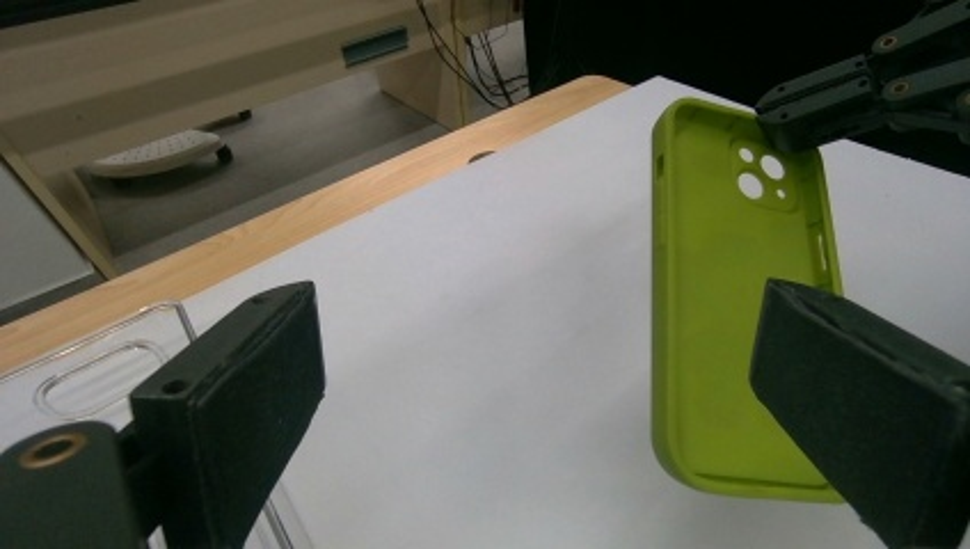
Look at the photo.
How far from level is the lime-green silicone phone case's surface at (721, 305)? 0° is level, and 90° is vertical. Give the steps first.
Normal (right, down, forward): [0.24, -0.31, -0.92]
Up: [-0.07, -0.73, -0.68]
Result: 33 degrees

